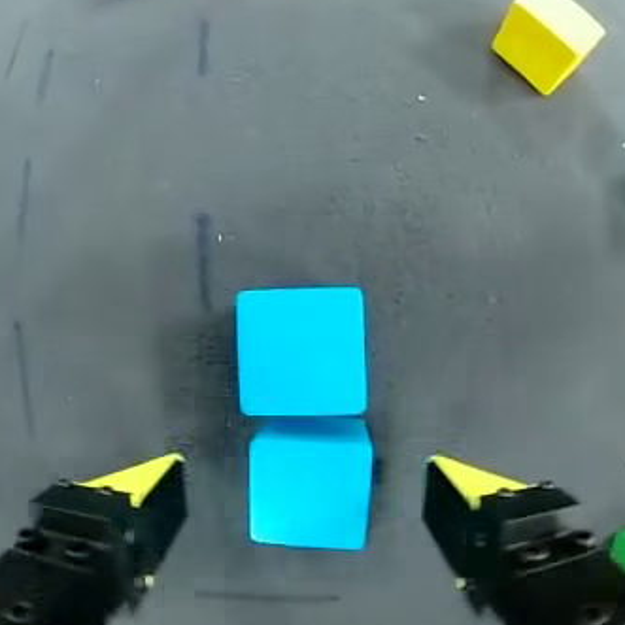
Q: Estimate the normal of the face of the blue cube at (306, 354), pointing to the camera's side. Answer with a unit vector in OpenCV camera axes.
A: [-0.07, -0.05, -1.00]
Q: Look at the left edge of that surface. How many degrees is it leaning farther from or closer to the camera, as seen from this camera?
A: farther by 5 degrees
